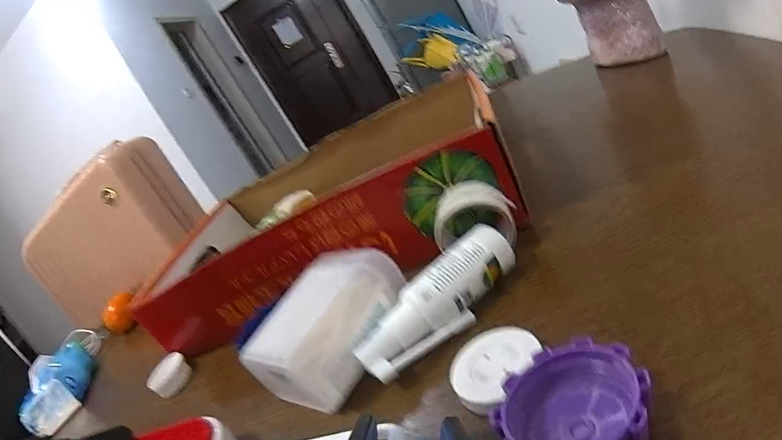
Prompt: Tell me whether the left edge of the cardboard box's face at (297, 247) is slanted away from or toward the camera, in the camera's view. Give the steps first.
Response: Normal (right, down, forward): x=-0.08, y=0.48, z=-0.87
Result: Away

